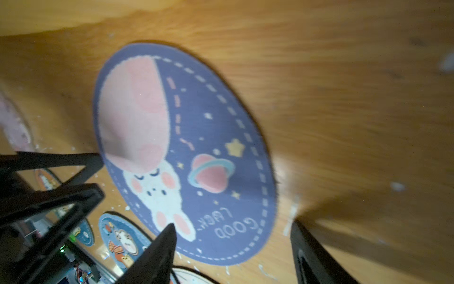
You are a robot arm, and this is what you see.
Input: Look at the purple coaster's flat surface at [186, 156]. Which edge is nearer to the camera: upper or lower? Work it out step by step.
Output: Normal (right, down, forward): [-0.43, 0.36, -0.83]
Result: The upper edge
